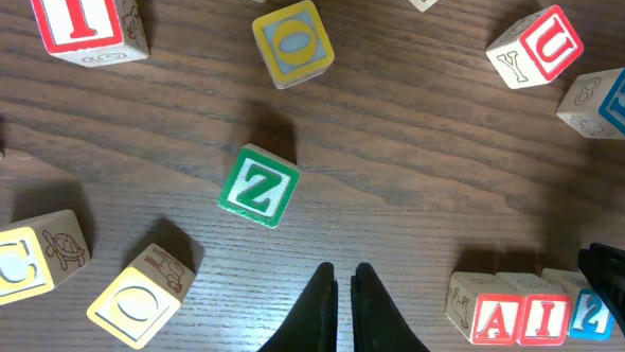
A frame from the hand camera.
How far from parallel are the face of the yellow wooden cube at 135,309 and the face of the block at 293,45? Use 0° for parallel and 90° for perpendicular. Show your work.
Normal (right, down, forward): [0.10, 0.14, -0.98]
Other normal: [0.10, 0.17, -0.98]
Result: 1 deg.
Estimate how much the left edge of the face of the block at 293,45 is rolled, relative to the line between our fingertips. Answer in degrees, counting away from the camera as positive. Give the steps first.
Normal (right, down, forward): [0.10, 0.17, -0.98]
Line between the fingertips: [1.00, 0.01, -0.08]
Result: -10
